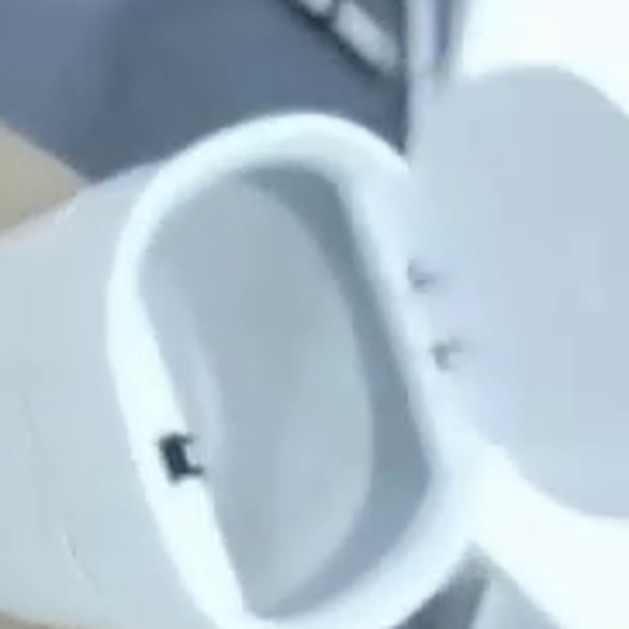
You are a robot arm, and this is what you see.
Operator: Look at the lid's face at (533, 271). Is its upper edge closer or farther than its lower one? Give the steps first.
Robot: Normal (right, down, forward): (-0.80, 0.36, -0.48)
Result: closer
